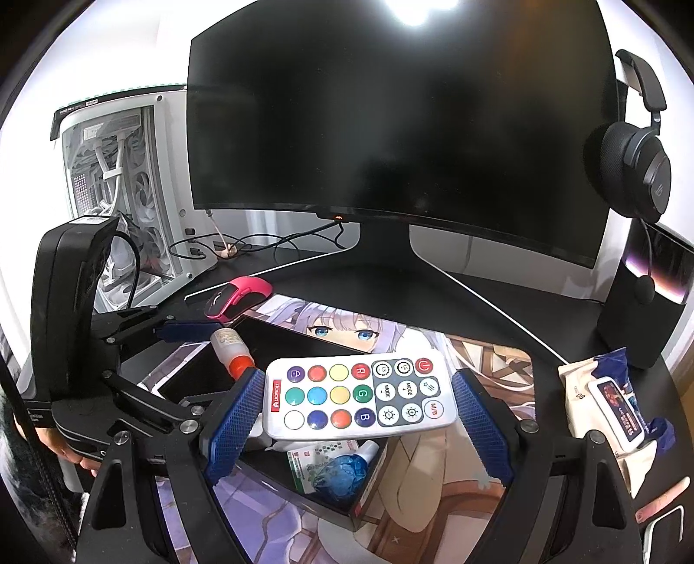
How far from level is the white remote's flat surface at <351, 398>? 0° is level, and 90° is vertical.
16 degrees.

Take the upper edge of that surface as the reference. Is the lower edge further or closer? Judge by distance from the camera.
Closer.

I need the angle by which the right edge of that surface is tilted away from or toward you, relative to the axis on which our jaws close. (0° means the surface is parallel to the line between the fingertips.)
0 degrees.

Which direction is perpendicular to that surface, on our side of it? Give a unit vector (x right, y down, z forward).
[-0.03, -0.71, -0.70]

